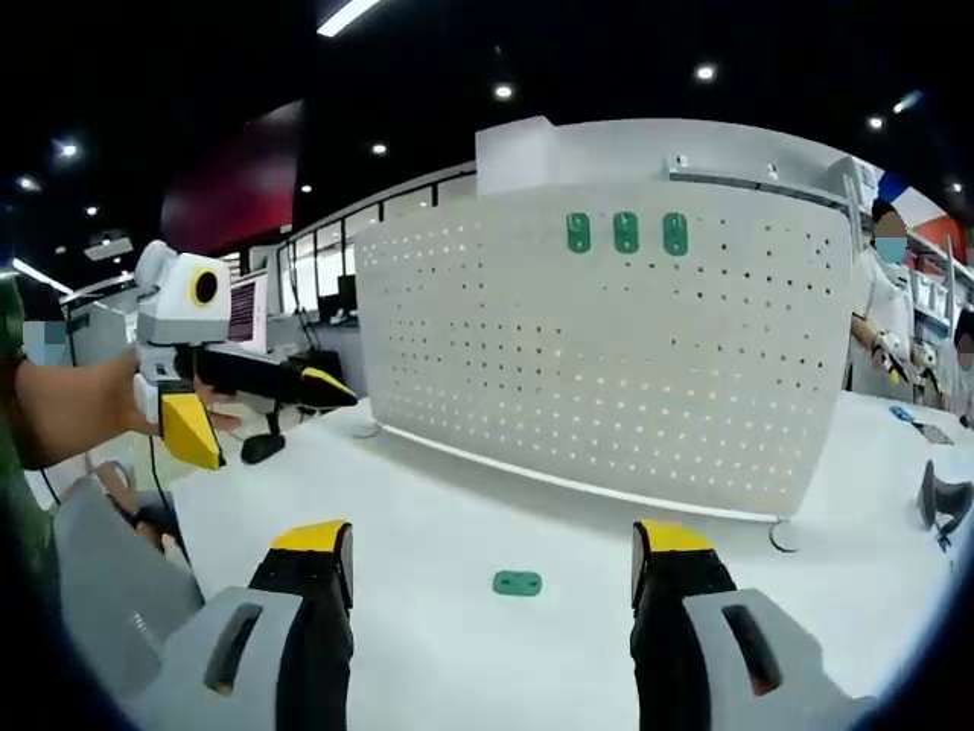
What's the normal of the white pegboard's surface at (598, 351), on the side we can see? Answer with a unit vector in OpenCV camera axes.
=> (-0.53, 0.24, -0.81)
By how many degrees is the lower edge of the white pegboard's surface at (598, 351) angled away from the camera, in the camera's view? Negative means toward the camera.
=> 12
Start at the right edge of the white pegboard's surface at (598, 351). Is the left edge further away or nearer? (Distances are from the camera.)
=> Further away.
